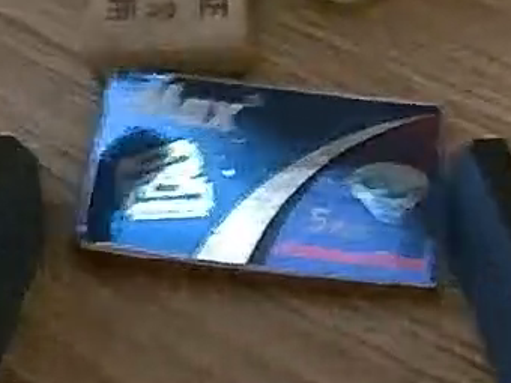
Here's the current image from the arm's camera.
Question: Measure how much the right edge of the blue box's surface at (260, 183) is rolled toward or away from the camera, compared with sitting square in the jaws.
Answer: 1° toward

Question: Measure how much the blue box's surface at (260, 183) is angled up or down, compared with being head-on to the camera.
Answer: 20° up

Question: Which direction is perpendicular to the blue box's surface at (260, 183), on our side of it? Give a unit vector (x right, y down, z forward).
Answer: x=0.01, y=-0.34, z=-0.94

